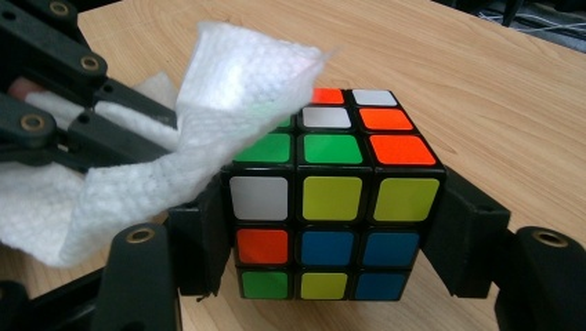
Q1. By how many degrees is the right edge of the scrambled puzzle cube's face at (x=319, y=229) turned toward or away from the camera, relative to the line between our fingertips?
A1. toward by 1°

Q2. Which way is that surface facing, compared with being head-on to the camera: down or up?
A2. down

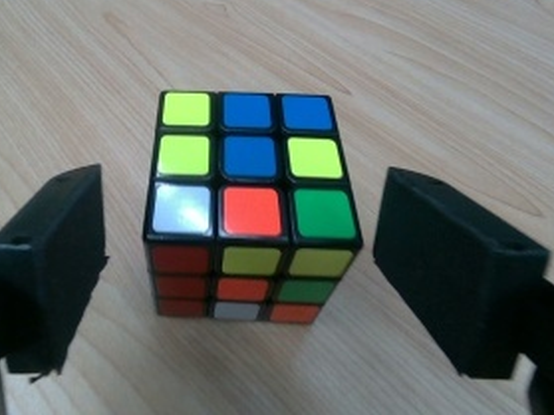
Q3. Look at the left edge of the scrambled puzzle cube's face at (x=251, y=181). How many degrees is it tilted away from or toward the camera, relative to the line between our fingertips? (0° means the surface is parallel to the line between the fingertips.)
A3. 0°

